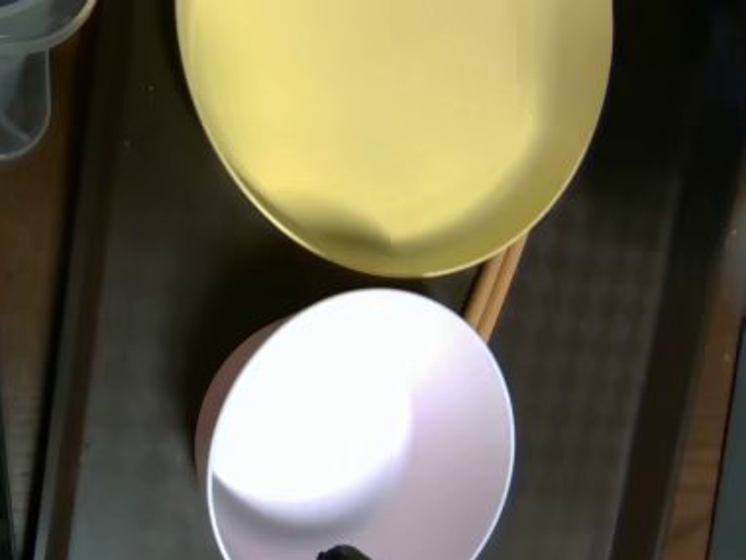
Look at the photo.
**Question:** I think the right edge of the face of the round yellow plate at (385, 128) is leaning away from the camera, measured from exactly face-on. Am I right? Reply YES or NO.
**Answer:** YES

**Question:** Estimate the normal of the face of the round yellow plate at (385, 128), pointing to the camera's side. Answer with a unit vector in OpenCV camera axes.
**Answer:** x=0.56, y=-0.01, z=-0.83

